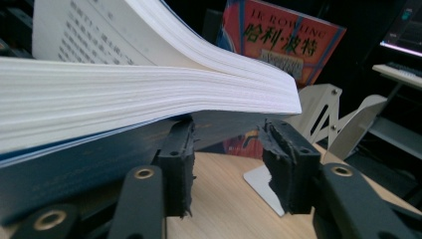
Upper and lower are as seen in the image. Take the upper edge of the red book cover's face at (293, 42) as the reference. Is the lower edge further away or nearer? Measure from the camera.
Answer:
Further away.
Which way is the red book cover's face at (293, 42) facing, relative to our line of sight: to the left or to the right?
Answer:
Right.
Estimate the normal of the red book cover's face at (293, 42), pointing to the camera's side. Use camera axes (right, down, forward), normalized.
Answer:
x=0.16, y=0.60, z=-0.79
